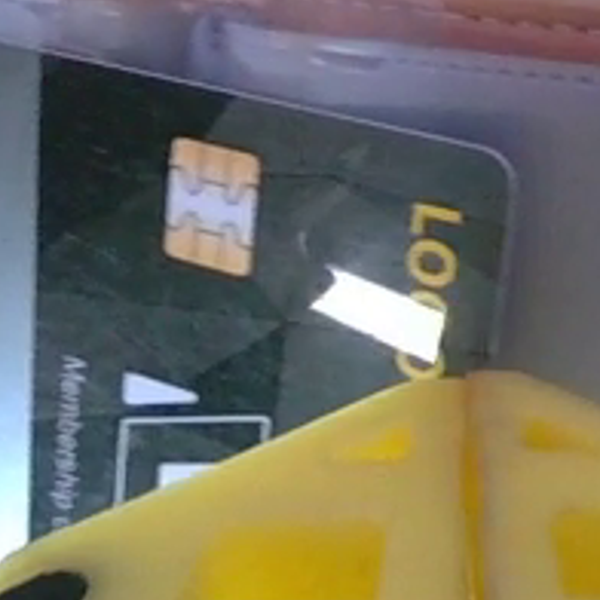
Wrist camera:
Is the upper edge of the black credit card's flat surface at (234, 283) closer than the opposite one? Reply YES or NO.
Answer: YES
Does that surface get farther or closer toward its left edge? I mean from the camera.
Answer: Farther
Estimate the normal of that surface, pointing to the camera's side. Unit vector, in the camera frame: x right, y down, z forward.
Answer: x=-0.40, y=0.31, z=-0.86
